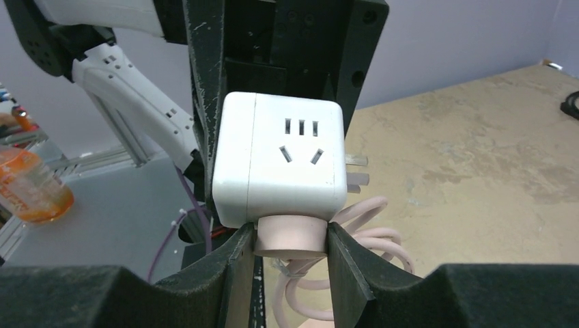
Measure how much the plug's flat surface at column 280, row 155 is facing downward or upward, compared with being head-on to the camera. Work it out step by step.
Normal (right, down, forward): [0.11, -0.41, -0.91]
Result: up by 26°

